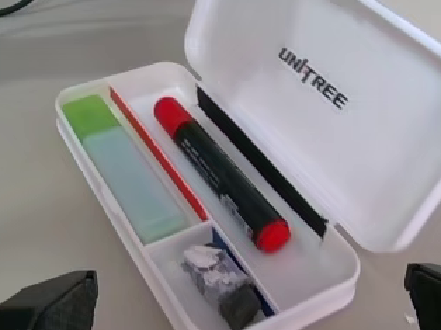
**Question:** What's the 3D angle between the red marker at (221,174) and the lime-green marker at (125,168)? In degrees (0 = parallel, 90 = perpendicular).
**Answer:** 4°.

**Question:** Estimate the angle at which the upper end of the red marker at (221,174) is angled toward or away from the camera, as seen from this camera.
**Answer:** 40° away.

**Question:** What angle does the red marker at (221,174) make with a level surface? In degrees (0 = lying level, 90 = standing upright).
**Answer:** 0°.

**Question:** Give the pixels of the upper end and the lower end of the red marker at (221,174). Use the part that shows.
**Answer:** (159,100) and (282,246)

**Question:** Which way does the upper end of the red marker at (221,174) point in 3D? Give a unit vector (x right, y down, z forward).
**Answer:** (-0.50, -0.58, 0.64)

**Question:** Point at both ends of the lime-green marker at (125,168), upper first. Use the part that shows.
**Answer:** (78,96) and (170,237)

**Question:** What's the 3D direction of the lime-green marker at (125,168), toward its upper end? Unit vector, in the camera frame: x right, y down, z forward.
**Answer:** (-0.50, -0.63, 0.59)

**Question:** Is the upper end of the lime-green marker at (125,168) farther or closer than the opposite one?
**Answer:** Farther.

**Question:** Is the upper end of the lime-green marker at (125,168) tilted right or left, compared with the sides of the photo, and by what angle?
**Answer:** 33° left.

